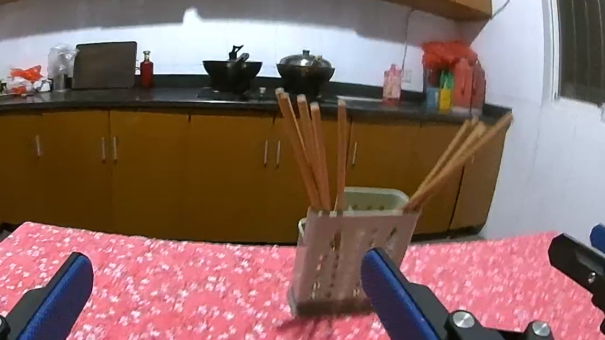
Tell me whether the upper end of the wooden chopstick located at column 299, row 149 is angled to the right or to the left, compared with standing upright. Left
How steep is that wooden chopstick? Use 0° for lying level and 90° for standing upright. 65°
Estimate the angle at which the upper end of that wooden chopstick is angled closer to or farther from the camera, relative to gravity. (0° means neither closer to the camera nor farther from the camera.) Closer by 13°
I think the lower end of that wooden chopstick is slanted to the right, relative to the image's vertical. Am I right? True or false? True
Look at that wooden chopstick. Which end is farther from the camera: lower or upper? Lower
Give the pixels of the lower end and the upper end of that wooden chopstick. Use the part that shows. column 317, row 210 and column 279, row 89
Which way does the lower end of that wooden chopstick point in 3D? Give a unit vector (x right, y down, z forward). (0.26, 0.85, 0.46)
